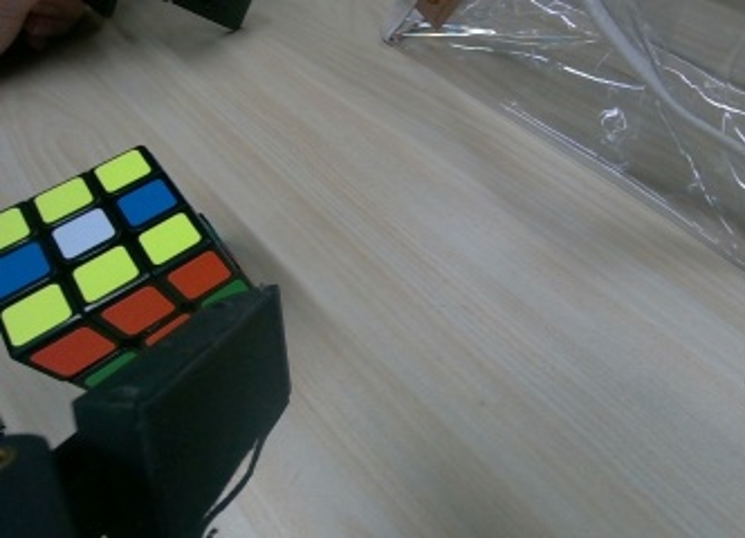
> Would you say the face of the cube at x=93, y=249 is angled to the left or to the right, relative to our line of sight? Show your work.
Normal (right, down, forward): (-0.19, -0.53, -0.83)
Result: To the left
